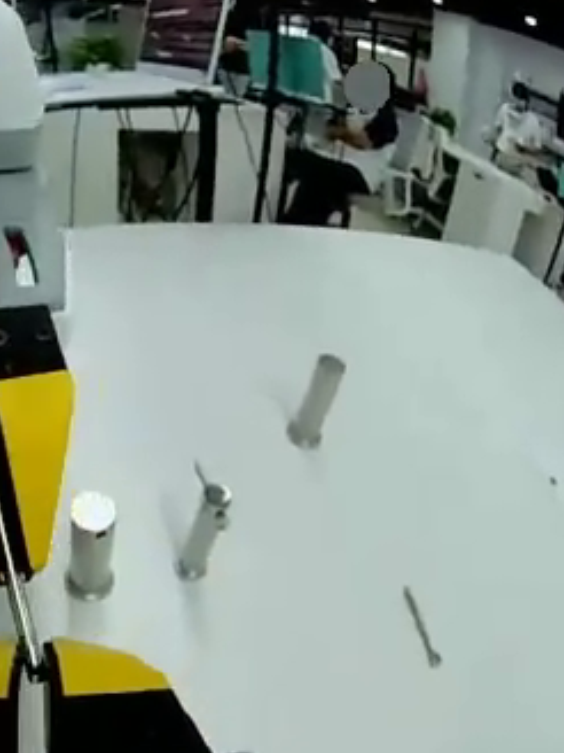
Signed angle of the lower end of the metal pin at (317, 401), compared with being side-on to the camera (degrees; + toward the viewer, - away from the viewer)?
-35
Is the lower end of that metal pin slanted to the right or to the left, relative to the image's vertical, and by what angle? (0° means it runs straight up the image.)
To the left by 22 degrees
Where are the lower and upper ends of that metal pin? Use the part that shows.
(299, 445) and (334, 356)
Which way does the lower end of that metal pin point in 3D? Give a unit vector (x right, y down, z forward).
x=-0.28, y=0.78, z=0.56
